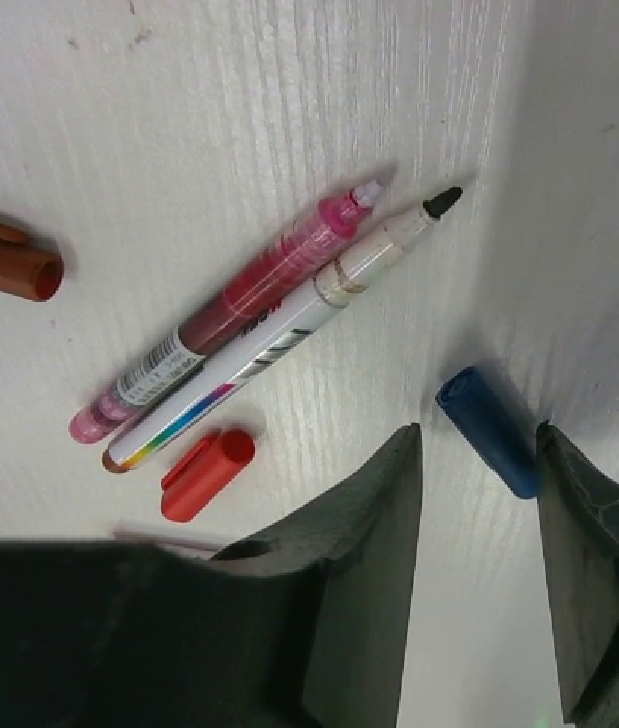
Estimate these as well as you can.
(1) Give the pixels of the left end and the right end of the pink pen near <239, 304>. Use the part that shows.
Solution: <75, 439> and <382, 186>
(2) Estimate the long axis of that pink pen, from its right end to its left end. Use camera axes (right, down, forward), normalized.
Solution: x=-0.62, y=0.43, z=0.66
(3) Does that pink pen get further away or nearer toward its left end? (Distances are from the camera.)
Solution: further away
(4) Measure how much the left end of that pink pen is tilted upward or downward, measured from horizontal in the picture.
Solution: 39 deg downward
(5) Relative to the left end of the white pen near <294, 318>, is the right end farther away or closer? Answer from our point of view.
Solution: closer
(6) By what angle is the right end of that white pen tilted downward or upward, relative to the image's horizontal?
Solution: 39 deg upward
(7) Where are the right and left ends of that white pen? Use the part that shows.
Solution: <458, 185> and <109, 470>
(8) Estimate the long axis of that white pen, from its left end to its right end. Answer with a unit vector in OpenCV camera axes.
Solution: x=0.60, y=-0.46, z=-0.65
